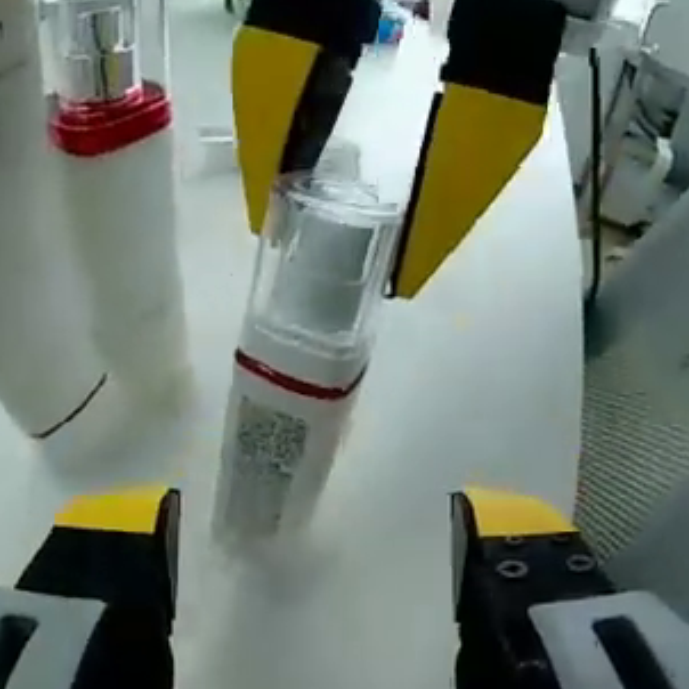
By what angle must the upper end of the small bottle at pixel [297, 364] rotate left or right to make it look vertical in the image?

Turn it left by 12°

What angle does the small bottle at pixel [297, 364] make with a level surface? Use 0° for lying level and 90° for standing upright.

71°

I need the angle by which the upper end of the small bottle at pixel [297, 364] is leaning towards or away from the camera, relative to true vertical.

Away by 19°

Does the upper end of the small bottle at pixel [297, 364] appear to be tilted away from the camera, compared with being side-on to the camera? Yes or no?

No

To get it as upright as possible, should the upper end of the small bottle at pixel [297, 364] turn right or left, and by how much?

Turn it left by 5°

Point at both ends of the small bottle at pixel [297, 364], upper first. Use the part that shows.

[338, 178] and [257, 550]

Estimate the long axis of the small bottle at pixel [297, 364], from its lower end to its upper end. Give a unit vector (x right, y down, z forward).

[0.22, -0.86, -0.47]

